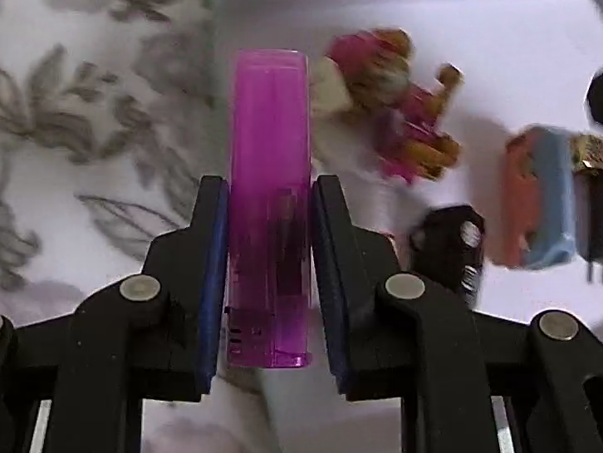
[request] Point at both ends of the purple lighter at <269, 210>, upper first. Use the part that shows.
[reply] <272, 49> and <266, 369>
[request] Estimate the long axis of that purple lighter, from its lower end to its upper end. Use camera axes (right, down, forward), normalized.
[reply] (0.00, -1.00, 0.06)
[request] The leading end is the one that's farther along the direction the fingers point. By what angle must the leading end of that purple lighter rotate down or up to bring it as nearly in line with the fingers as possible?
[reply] Turn it down by 53°.
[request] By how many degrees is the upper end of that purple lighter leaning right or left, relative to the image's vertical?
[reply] Right by 1°.
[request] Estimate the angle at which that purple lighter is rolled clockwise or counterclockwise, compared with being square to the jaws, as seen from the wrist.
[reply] Clockwise by 1°.
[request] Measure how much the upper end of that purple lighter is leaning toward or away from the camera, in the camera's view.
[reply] Away from the camera by 6°.
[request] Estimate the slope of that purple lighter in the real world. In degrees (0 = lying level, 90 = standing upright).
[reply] 6°.
